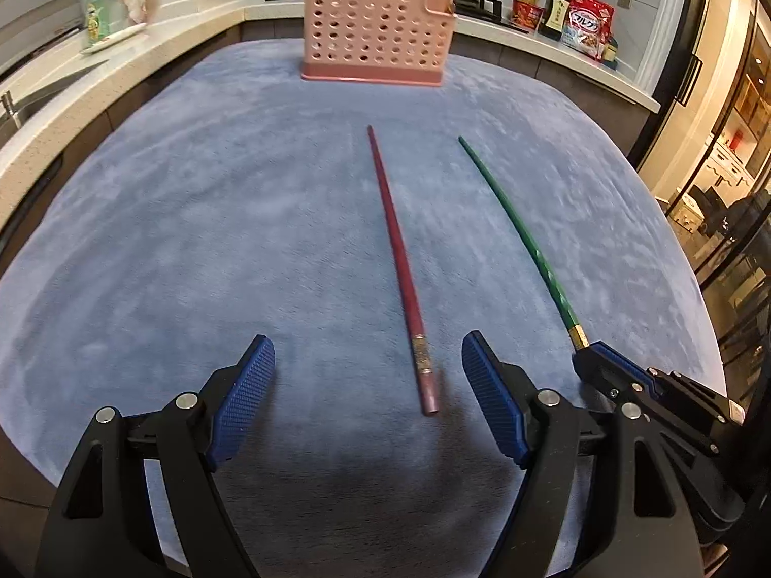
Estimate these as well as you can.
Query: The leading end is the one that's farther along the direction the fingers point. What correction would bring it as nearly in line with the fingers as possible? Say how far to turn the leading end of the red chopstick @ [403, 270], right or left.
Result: turn it right by 8°
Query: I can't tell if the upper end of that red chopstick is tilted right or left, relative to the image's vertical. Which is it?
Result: left
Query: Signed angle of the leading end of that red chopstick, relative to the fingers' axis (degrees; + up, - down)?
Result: 37
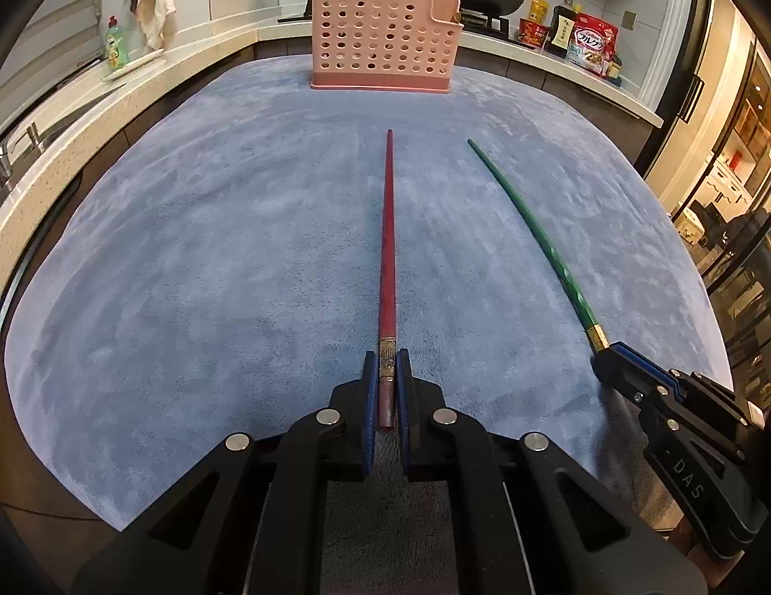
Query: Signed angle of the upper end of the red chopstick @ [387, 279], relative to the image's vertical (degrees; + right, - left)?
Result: 1
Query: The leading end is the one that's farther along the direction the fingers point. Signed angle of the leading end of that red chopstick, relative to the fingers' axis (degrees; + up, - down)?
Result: 39
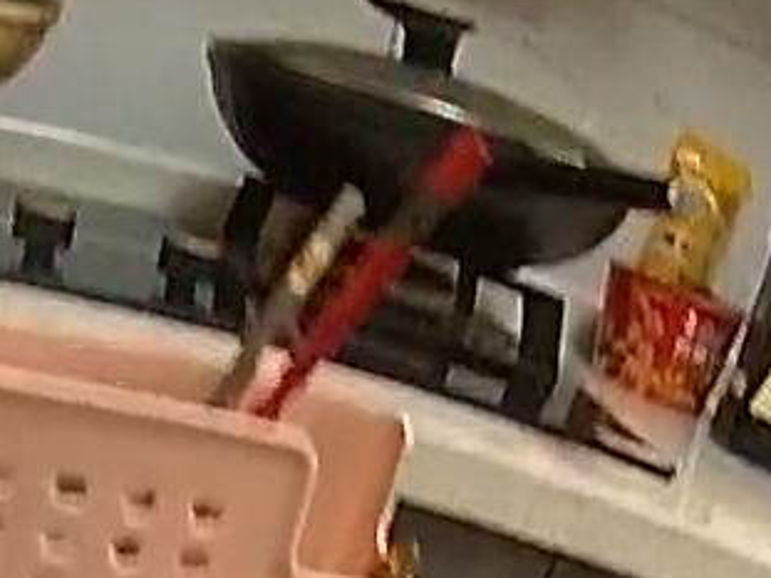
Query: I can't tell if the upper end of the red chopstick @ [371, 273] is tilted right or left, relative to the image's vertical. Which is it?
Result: right
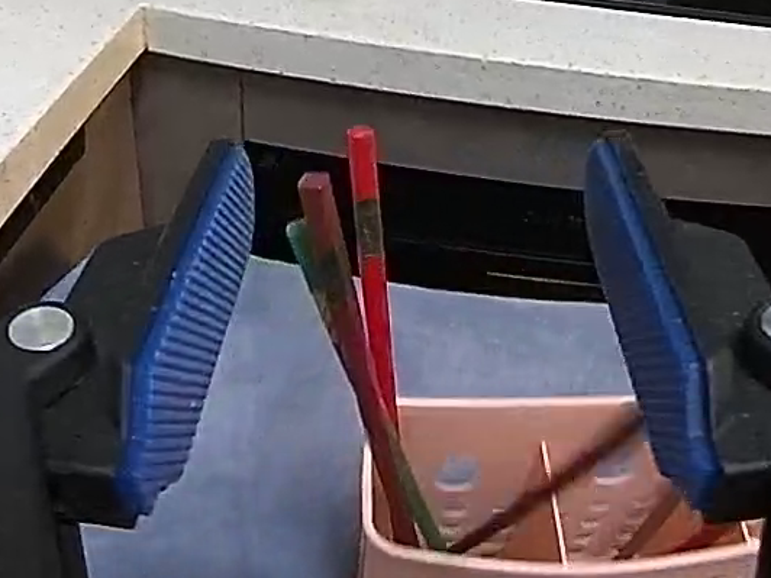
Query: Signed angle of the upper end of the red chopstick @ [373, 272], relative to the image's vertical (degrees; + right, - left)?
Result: -6
